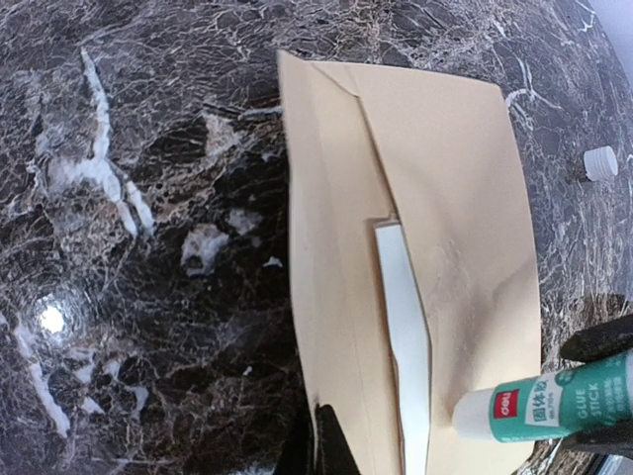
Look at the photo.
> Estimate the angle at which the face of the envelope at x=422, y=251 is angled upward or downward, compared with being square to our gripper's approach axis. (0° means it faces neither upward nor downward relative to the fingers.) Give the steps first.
Normal (right, down, forward): [0.38, -0.09, -0.92]
Fingers: [-0.02, -0.40, 0.92]
Result: Up by 29°
